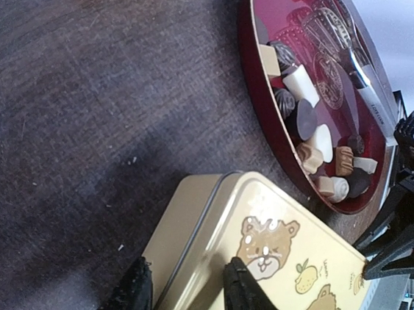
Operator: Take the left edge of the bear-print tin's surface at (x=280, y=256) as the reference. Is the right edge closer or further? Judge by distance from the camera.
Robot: Further
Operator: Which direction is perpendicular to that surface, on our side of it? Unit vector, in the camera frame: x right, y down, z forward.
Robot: x=0.52, y=-0.05, z=-0.85
